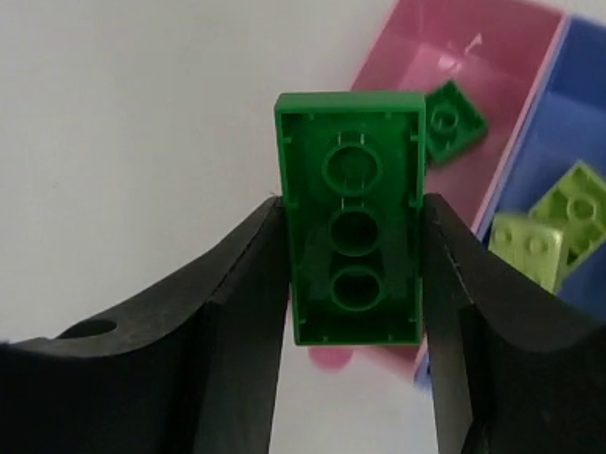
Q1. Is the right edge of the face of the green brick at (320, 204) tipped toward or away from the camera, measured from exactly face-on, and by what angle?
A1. toward by 3 deg

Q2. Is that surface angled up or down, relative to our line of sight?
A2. down

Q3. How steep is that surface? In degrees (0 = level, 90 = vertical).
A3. 45 deg

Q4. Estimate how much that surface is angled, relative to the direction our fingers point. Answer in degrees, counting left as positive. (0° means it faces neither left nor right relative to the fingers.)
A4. -3

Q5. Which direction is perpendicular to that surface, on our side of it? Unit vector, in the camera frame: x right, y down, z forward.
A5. x=-0.07, y=0.50, z=-0.87

